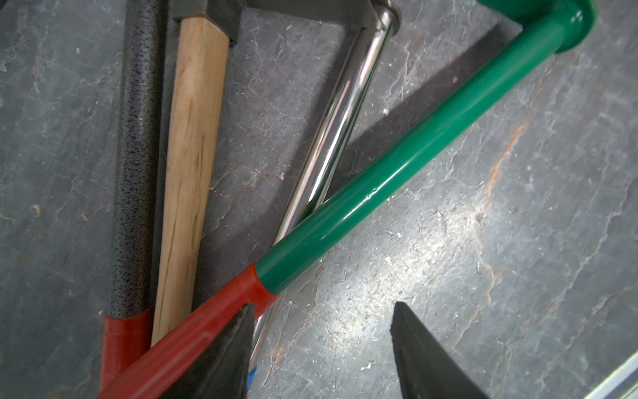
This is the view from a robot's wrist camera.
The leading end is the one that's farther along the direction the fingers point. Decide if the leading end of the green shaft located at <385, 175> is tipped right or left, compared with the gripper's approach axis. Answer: Right
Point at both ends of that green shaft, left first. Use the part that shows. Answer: <261, 282> and <578, 8>
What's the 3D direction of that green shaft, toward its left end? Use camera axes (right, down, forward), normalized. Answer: (-0.78, 0.62, -0.03)
